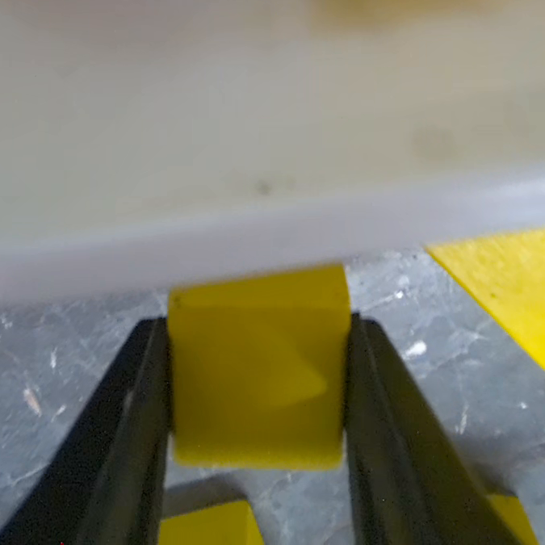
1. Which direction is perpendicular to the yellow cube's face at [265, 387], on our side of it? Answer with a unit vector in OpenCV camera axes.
x=0.00, y=0.47, z=-0.88
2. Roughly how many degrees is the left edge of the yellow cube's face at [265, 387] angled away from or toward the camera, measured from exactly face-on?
Away from the camera by 1 degree
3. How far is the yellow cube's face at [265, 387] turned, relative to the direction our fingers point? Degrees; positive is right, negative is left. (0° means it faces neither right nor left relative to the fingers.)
-2
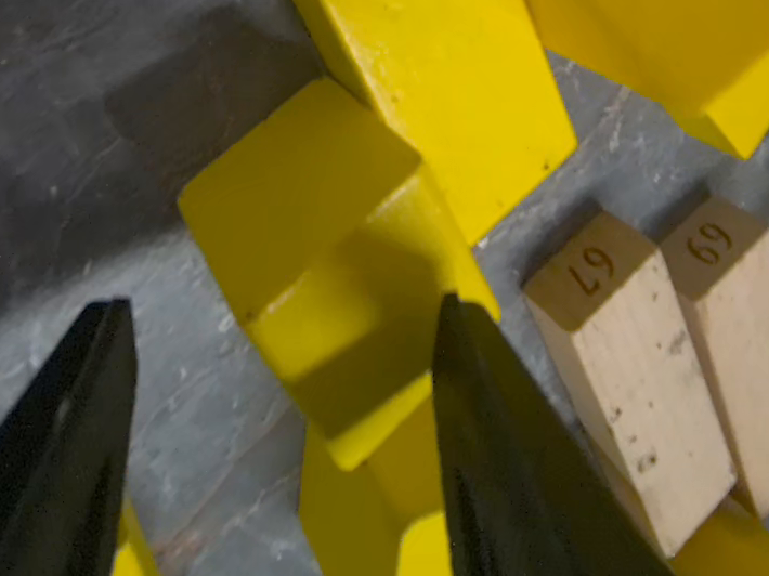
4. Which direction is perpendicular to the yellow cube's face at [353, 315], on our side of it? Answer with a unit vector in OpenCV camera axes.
x=0.50, y=0.49, z=-0.71
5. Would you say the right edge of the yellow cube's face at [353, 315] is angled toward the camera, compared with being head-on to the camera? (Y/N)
N
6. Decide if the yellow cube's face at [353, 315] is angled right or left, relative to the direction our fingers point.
Right
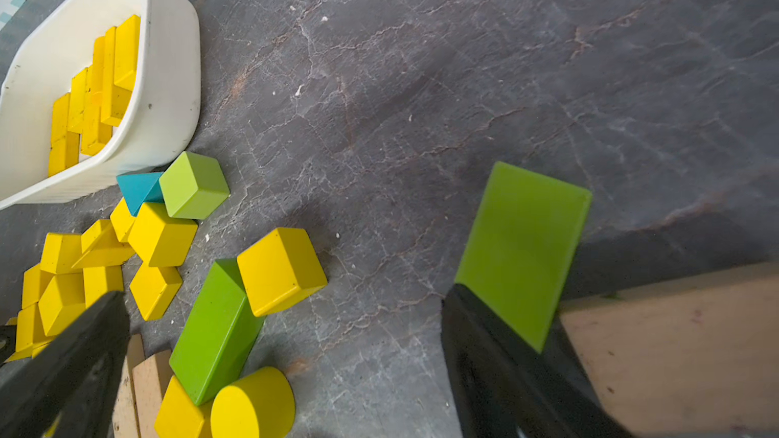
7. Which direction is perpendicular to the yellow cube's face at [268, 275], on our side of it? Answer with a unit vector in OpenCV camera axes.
x=-0.28, y=-0.03, z=-0.96
